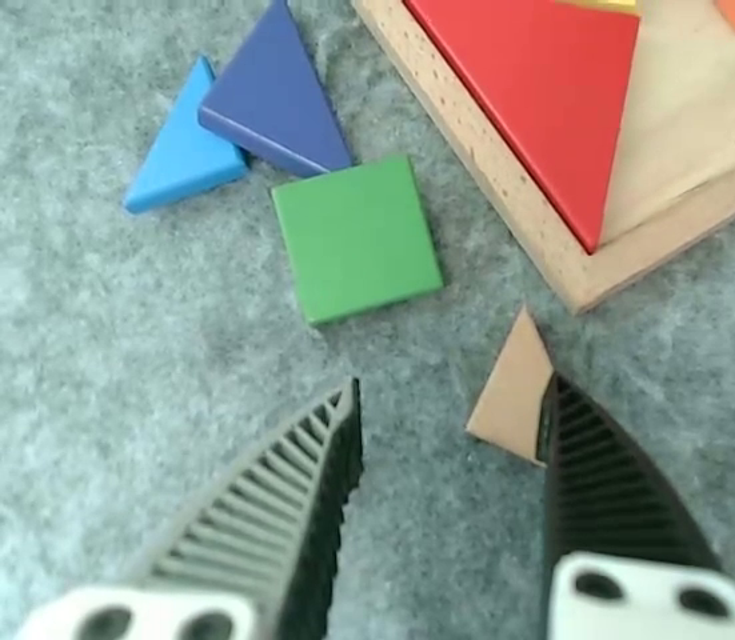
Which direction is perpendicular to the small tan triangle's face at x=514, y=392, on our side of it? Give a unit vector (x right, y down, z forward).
x=-0.12, y=-0.09, z=-0.99

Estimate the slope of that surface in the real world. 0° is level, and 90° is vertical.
2°

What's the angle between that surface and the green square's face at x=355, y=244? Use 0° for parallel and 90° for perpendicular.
4°

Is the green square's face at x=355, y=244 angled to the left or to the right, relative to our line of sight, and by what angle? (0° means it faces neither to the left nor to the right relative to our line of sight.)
4° left

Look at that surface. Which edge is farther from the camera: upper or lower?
Upper

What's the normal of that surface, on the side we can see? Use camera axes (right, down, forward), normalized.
x=-0.06, y=-0.09, z=-0.99

